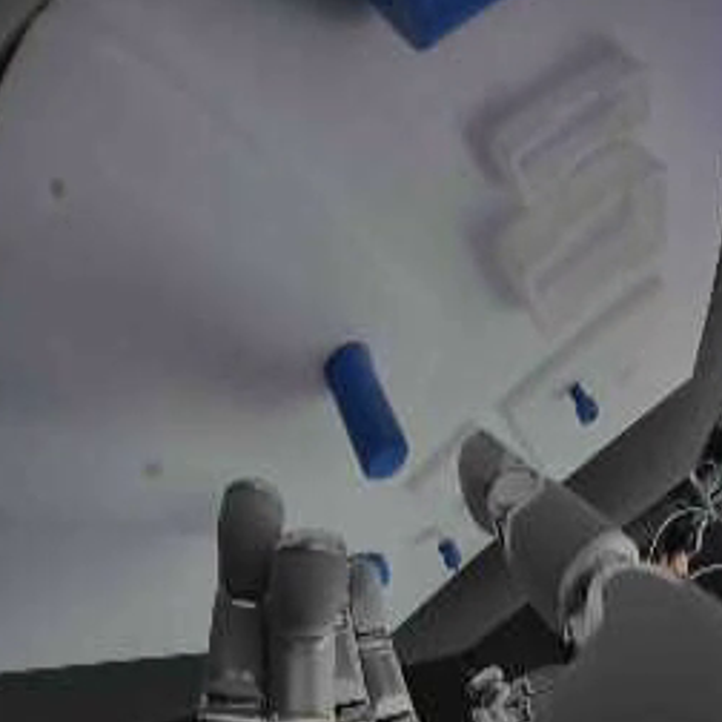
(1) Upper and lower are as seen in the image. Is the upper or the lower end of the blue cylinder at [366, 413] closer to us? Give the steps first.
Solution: Ends: upper [339, 347]; lower [393, 477]
Axis, lower to upper (right, down, forward): (-0.34, -0.64, 0.68)
Result: lower
